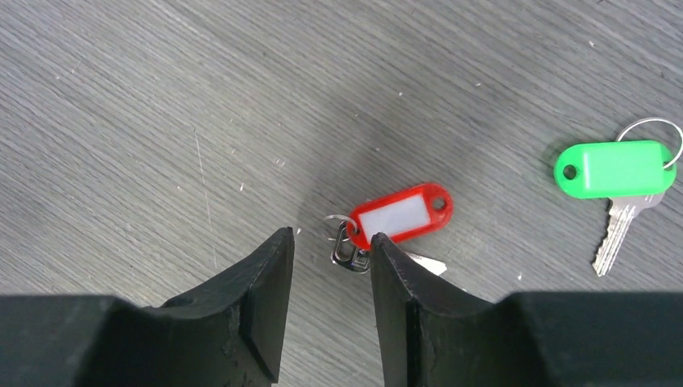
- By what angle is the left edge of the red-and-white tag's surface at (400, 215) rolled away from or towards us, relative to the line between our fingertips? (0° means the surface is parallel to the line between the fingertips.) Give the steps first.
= Normal (right, down, forward): x=-0.13, y=0.04, z=-0.99
Line between the fingertips: x=1.00, y=0.00, z=0.02
Result: away by 8°
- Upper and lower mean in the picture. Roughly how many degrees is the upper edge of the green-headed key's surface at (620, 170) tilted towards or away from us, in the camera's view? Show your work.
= Normal (right, down, forward): x=-0.01, y=-0.01, z=-1.00
Result: away by 5°
